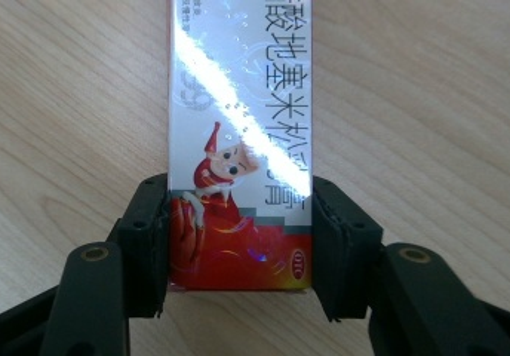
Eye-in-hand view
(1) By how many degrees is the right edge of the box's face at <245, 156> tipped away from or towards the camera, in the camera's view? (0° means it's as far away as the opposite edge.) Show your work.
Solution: Normal (right, down, forward): x=0.12, y=-0.05, z=-0.99
Result: Away from the camera by 5 degrees
